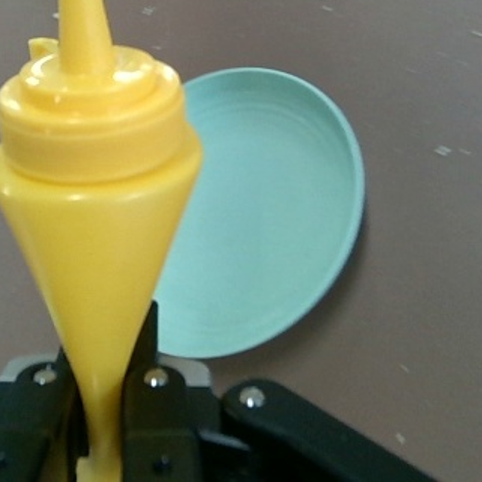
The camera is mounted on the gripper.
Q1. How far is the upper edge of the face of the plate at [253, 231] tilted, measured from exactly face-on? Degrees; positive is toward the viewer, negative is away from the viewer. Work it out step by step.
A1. Normal (right, down, forward): (-0.43, -0.33, -0.84)
Result: -22

